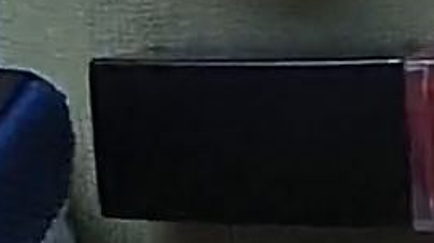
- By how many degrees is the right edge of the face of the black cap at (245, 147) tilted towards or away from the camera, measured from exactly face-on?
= 20 degrees towards
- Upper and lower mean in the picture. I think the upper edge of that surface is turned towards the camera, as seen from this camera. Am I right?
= yes
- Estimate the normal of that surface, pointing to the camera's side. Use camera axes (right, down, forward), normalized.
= [-0.35, 0.24, -0.91]
